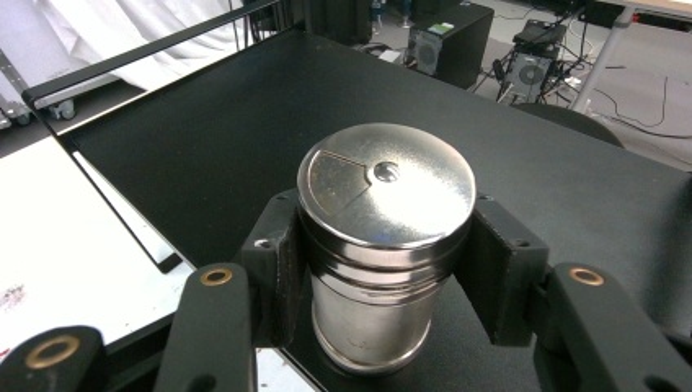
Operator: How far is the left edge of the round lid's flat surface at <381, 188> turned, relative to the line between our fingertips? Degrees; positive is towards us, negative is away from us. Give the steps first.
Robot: Normal (right, down, forward): x=0.00, y=-0.67, z=-0.74
Line between the fingertips: x=1.00, y=0.01, z=0.01
Result: 0
